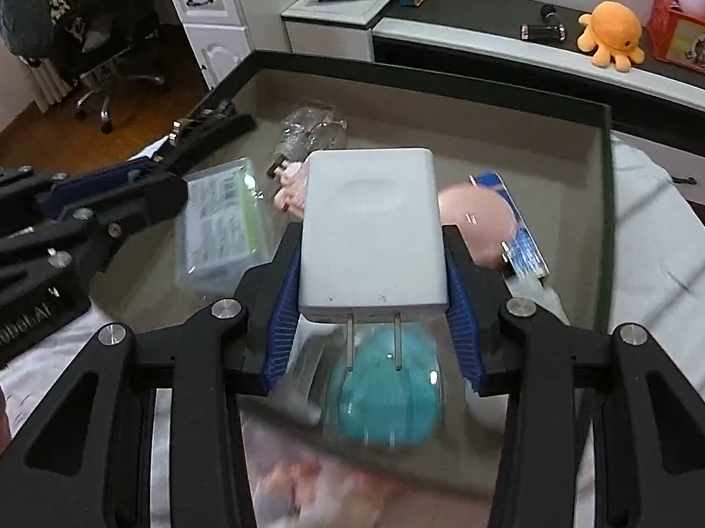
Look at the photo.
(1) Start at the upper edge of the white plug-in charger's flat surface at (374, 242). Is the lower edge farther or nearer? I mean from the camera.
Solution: nearer
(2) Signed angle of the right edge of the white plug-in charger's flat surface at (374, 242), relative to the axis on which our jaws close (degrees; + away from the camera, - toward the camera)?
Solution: -2
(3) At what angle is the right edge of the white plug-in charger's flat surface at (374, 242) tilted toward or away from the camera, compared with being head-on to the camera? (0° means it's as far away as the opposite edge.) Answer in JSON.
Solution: {"direction": "toward", "degrees": 1}
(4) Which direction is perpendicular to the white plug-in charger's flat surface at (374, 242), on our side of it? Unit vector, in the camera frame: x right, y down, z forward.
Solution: x=-0.07, y=-0.32, z=-0.94
